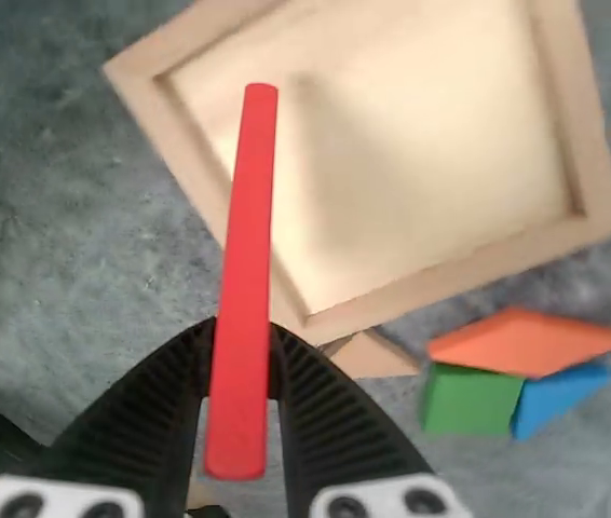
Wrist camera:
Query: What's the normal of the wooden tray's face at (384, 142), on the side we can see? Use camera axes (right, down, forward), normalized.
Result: [0.00, 0.48, -0.88]
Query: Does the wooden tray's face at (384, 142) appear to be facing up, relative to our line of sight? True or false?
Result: false
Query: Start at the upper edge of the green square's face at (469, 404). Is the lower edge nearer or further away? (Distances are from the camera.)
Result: further away
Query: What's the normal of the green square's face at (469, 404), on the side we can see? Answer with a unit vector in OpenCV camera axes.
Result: [0.02, 0.49, -0.87]
